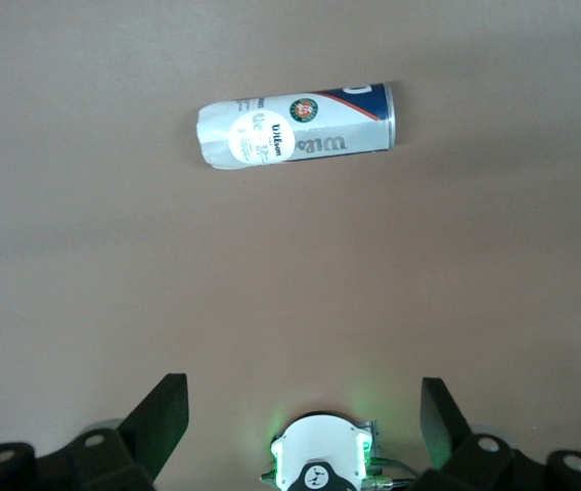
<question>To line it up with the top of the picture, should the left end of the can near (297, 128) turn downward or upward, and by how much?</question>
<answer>Turn it up by 9°.</answer>
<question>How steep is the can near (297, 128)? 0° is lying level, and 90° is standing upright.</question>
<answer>0°.</answer>
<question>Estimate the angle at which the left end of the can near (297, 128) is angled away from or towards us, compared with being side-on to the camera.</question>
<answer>Away by 4°.</answer>
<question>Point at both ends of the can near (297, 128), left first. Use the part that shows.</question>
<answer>(199, 143) and (394, 114)</answer>
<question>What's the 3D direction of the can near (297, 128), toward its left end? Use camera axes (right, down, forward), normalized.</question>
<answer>(-0.98, 0.14, 0.13)</answer>
